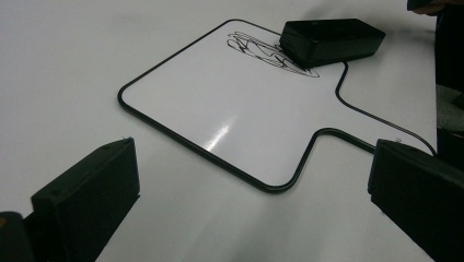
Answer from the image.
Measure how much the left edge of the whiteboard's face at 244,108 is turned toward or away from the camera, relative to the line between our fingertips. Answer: toward the camera by 6°
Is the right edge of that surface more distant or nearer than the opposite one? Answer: more distant
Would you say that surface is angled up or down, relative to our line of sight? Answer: up
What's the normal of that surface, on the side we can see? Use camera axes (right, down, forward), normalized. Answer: (0.10, -0.63, -0.77)
